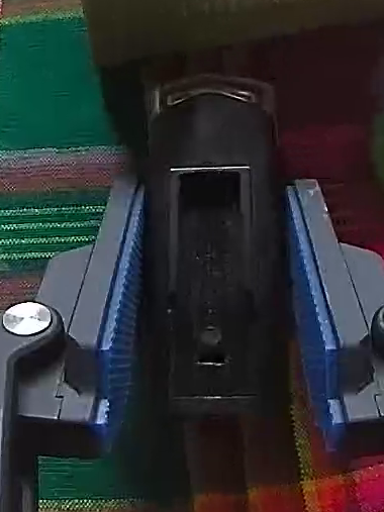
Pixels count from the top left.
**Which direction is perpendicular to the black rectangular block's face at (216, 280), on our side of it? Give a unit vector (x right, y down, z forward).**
(-0.06, -0.17, -0.98)

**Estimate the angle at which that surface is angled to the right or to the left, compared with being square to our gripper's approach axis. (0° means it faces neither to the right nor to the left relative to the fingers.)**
4° to the left

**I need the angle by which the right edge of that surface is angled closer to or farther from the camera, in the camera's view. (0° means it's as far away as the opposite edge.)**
2° closer to the camera

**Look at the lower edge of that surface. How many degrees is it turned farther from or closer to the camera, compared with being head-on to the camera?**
8° closer to the camera

